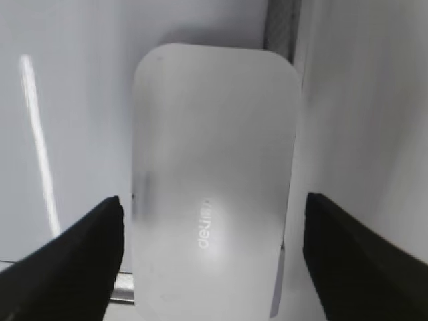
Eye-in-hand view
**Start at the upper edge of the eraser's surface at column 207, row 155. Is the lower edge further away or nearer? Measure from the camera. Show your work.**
Normal (right, down, forward): x=-0.09, y=0.26, z=-0.96
Result: Further away

